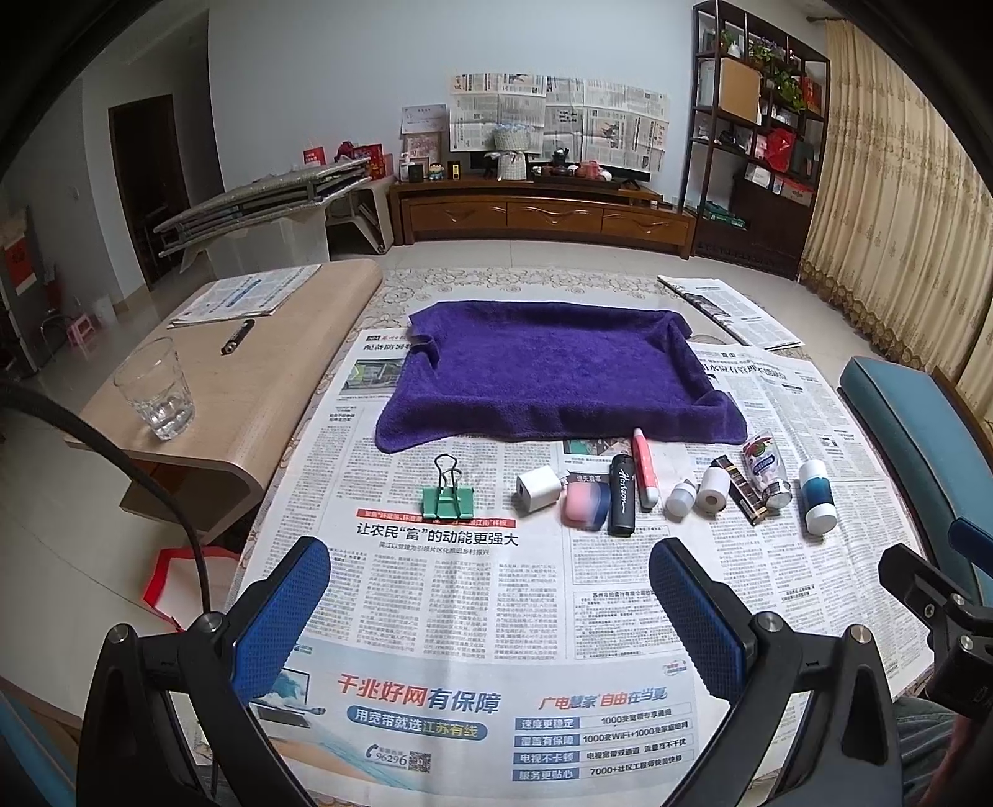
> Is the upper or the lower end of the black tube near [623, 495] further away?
The upper end
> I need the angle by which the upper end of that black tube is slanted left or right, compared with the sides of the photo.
0 degrees
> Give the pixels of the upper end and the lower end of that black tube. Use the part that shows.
[622, 454] and [622, 537]
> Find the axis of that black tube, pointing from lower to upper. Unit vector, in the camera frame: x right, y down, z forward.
(0.20, -0.66, 0.72)
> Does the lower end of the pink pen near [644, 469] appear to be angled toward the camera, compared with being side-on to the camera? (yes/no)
Yes
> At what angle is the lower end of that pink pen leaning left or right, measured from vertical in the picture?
Right by 11 degrees
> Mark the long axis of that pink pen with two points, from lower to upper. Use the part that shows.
[652, 510] and [636, 428]
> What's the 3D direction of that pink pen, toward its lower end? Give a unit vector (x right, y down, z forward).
(-0.09, 0.67, -0.74)
